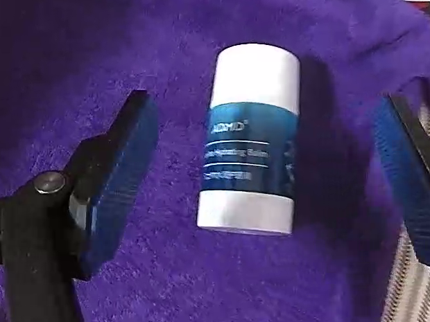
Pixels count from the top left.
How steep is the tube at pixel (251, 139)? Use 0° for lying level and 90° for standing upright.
1°
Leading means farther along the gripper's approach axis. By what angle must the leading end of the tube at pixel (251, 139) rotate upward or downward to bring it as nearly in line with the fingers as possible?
turn it down by 39°
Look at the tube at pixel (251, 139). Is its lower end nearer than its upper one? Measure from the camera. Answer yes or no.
yes
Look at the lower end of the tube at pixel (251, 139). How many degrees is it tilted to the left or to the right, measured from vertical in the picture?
left by 5°
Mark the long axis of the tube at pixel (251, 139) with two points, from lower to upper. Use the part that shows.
(244, 233) and (259, 44)
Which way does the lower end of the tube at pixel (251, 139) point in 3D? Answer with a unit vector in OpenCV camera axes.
[-0.11, 0.97, -0.21]
